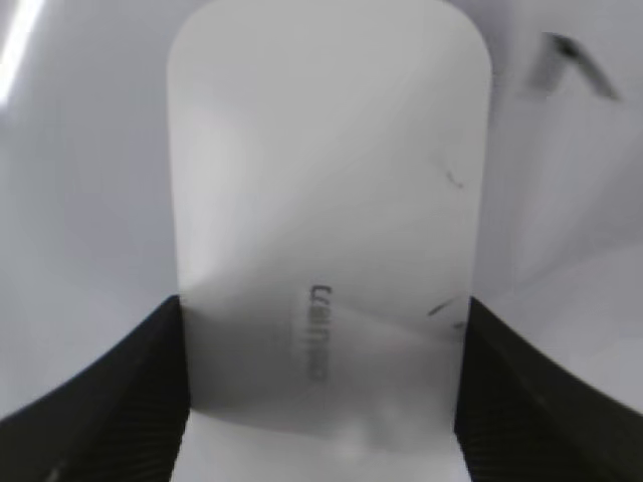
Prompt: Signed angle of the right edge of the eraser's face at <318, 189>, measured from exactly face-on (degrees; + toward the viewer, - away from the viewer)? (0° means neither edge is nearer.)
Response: 6

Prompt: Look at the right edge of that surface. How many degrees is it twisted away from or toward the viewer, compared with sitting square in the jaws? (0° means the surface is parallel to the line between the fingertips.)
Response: toward the viewer by 7 degrees

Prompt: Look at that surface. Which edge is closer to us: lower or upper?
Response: the upper edge

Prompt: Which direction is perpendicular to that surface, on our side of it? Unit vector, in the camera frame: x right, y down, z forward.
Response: (-0.09, 0.30, -0.95)

